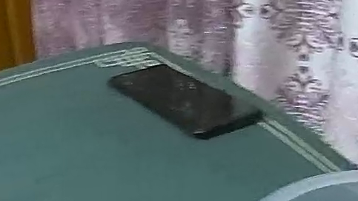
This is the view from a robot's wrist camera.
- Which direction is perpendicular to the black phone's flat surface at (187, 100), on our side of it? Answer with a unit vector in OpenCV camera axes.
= x=-0.01, y=-0.92, z=-0.39
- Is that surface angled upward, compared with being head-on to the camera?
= Yes.
